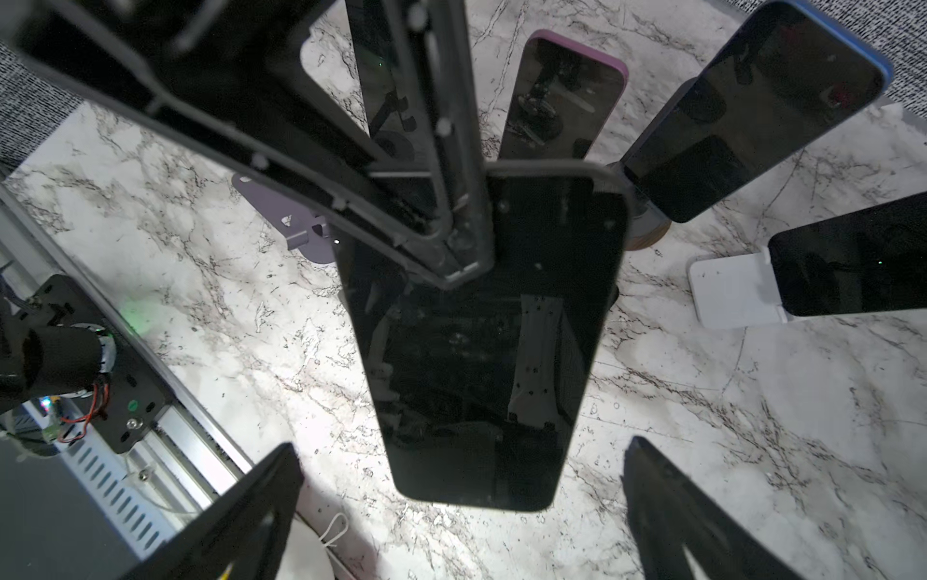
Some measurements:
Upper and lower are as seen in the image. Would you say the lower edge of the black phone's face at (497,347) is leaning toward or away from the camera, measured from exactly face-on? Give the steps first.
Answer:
Normal (right, down, forward): (-0.11, 0.52, -0.85)
Result: Away from the camera
